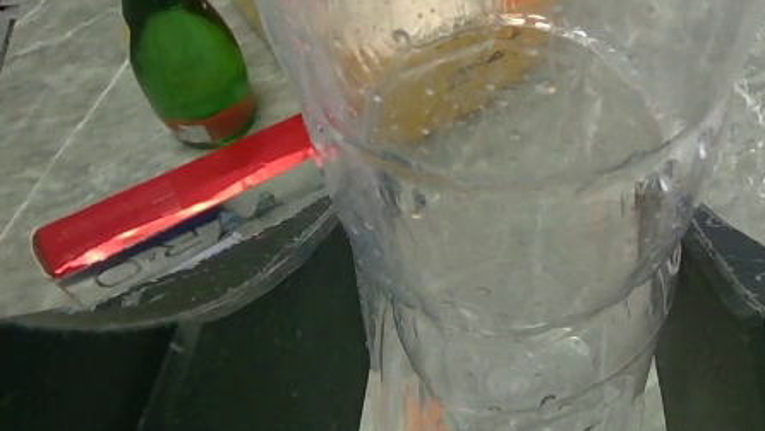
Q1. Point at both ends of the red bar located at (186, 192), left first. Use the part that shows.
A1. (39, 261) and (308, 134)

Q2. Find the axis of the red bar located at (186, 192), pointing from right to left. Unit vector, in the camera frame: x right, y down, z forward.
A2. x=-0.86, y=0.48, z=-0.20

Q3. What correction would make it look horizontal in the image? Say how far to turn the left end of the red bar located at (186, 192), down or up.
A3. turn it 25° up

